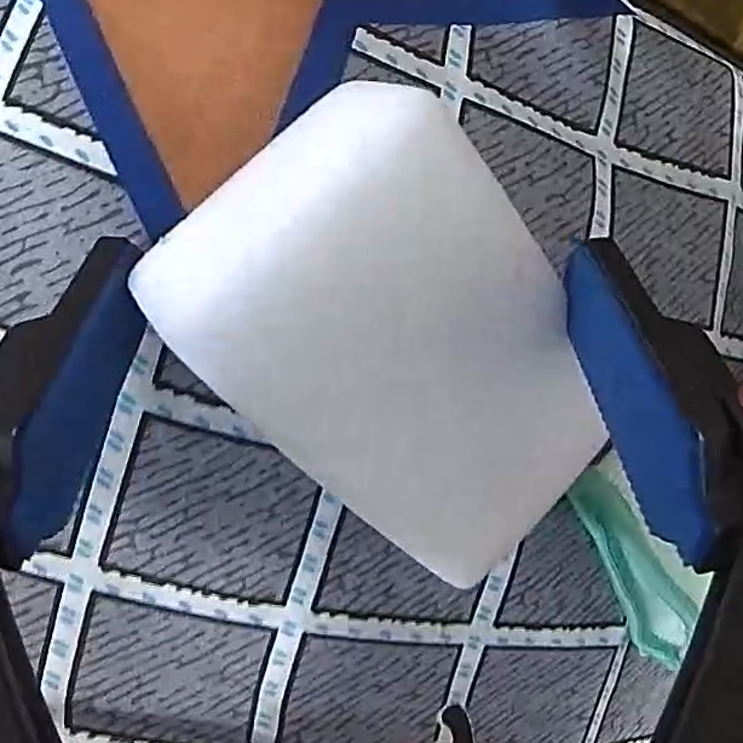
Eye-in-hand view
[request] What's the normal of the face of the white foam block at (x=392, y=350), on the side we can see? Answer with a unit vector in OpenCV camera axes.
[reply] x=0.39, y=0.38, z=-0.84
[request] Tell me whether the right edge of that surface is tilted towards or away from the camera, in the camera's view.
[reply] away
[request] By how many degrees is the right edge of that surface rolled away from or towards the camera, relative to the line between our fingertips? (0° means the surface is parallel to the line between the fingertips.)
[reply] 21° away
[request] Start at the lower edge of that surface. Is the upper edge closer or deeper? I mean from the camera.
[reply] closer
